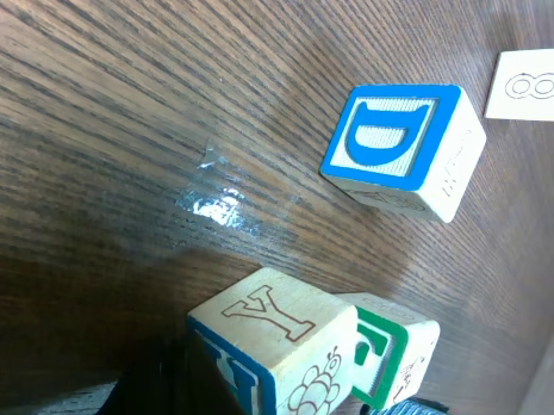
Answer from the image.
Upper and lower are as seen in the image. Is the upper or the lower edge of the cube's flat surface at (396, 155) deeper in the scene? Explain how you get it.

Normal (right, down, forward): [-0.56, -0.29, -0.78]
Result: upper

